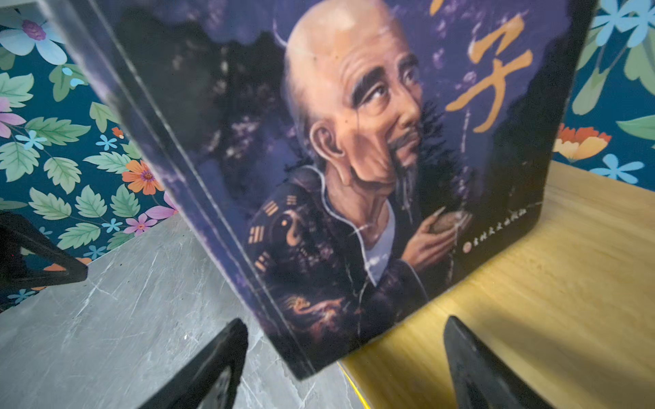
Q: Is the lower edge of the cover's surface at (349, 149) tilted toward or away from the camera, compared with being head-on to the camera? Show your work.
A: Normal (right, down, forward): (0.27, 0.37, -0.89)
Result: away from the camera
